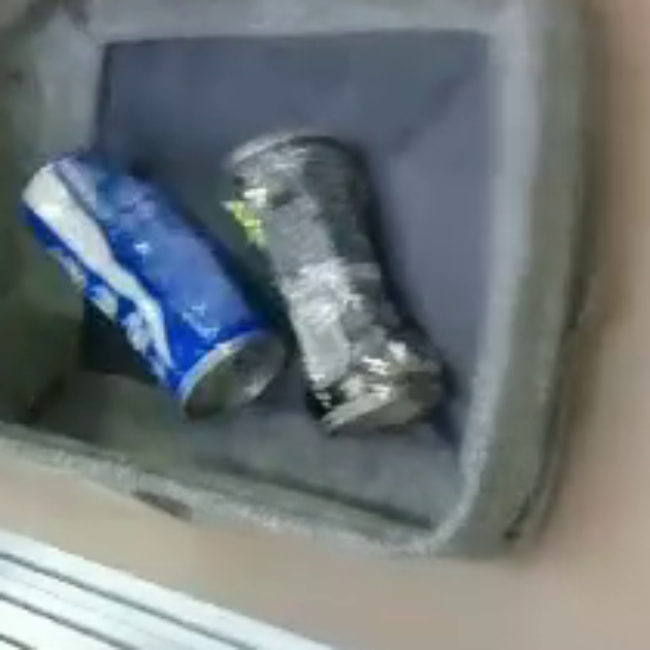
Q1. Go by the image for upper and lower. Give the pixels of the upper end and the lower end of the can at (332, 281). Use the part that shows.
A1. (273, 132) and (384, 432)

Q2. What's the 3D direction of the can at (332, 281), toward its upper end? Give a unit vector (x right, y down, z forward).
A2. [-0.32, -0.92, 0.23]

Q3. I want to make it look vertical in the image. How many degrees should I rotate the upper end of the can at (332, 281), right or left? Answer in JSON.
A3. {"turn": "right", "degrees": 20}

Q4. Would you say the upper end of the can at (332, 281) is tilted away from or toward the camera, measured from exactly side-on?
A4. away

